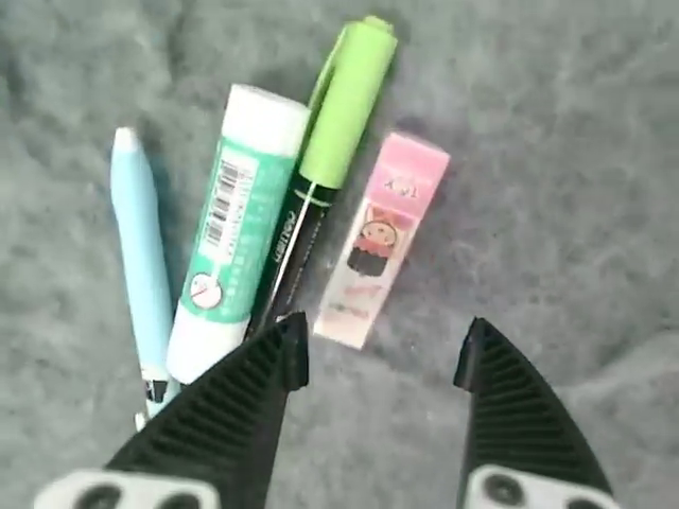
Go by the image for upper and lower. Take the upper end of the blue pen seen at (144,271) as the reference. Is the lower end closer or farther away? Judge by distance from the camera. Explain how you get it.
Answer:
Ends: lower (160,415); upper (128,127)
Axis, upper to lower (right, down, forward): x=-0.03, y=0.94, z=0.33
Result: Farther away.
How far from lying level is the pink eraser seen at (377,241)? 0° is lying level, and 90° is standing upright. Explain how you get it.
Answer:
Ends: upper (418,138); lower (337,342)
Axis, lower to upper (right, down, forward): x=0.33, y=-0.89, z=-0.33
Up: x=-0.02, y=0.35, z=-0.94
Result: 1°.
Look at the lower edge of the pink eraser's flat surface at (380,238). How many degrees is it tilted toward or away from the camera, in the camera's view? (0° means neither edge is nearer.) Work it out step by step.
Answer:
Normal (right, down, forward): x=-0.03, y=0.34, z=-0.94
Result: Away from the camera by 18°.
